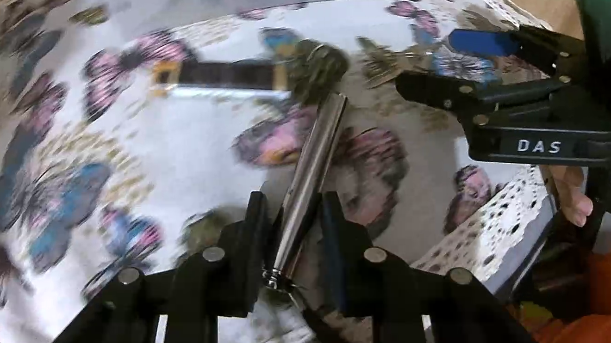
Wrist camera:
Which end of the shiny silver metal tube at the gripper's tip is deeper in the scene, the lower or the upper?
upper
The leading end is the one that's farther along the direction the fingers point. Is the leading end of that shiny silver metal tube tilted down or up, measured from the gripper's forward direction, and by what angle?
41° up
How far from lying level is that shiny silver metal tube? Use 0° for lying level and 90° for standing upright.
0°
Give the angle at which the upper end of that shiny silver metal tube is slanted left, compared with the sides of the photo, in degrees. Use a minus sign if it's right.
-19
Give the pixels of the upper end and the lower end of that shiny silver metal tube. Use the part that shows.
(336, 92) and (270, 287)
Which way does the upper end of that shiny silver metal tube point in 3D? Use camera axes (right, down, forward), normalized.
[0.29, -0.86, 0.43]
